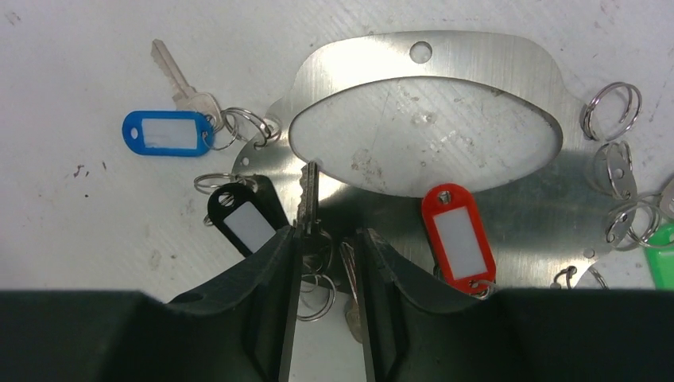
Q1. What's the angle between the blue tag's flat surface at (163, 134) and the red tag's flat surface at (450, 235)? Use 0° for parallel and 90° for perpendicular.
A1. 3°

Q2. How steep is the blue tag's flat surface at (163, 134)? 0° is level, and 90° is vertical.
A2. 1°

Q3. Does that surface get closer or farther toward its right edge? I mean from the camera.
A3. Closer

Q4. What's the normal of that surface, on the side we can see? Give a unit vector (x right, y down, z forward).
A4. (-0.13, 0.14, -0.98)

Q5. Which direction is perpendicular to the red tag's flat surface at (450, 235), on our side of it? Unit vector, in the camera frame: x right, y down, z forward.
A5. (-0.08, 0.11, -0.99)

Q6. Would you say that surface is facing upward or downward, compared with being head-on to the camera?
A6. Down

